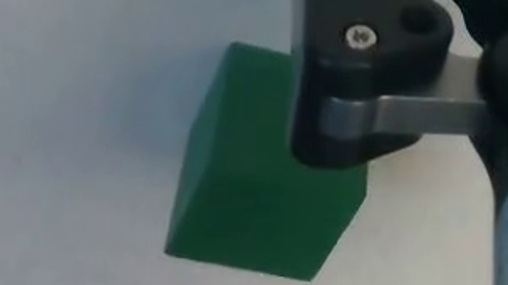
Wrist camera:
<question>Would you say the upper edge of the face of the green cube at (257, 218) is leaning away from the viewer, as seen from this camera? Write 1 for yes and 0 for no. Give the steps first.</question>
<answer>Normal (right, down, forward): [-0.10, 0.76, -0.64]
Result: 0</answer>
